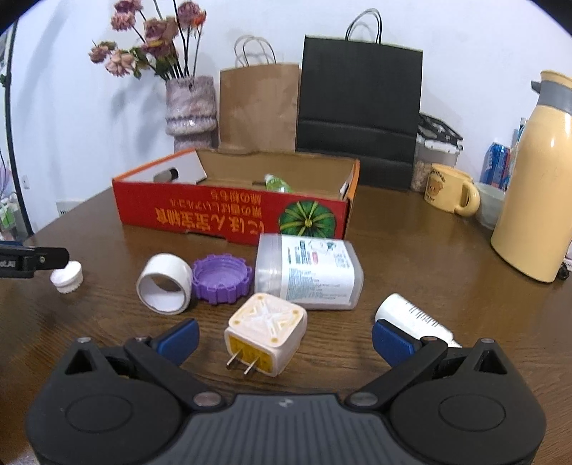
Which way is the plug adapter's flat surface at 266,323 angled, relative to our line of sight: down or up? up
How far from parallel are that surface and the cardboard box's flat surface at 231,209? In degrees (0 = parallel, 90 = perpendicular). 89°
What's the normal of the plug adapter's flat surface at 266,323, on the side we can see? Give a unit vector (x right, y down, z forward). (0.03, -0.87, -0.49)
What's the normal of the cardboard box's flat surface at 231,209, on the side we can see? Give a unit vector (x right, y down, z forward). (-0.28, 0.48, -0.83)
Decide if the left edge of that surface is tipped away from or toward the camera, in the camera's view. away
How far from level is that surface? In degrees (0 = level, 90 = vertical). 87°
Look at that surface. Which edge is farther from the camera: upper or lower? lower
